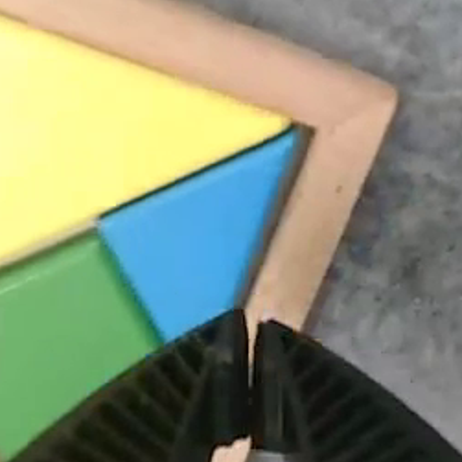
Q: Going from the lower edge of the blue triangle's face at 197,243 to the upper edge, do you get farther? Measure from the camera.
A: no
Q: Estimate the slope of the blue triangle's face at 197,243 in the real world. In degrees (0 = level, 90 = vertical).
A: 2°
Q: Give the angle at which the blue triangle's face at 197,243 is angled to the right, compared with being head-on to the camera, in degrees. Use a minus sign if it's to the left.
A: -3
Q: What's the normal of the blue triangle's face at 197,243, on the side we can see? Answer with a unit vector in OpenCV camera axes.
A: [-0.01, 0.39, -0.92]
